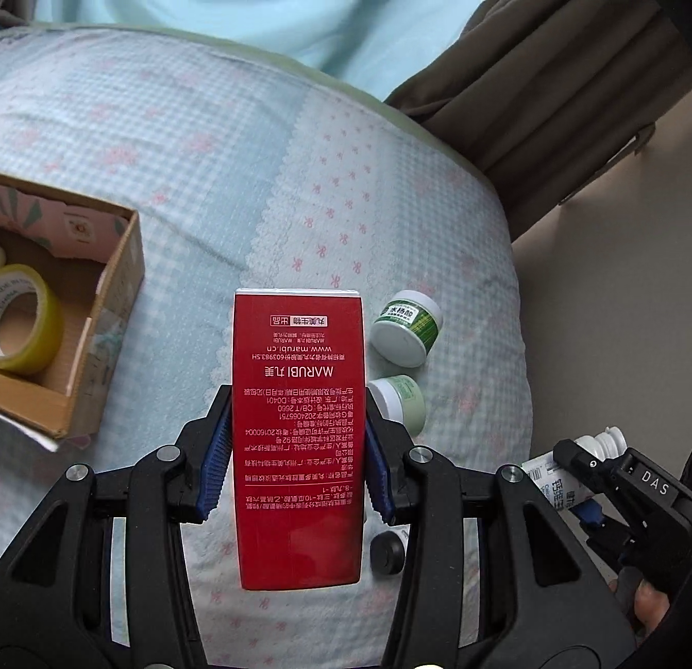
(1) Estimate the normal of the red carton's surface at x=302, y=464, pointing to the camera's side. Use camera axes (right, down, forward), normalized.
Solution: (0.25, -0.22, -0.94)
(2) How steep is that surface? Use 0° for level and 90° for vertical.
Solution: 14°
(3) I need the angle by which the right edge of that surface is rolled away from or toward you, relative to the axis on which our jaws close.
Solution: Away from me by 5°
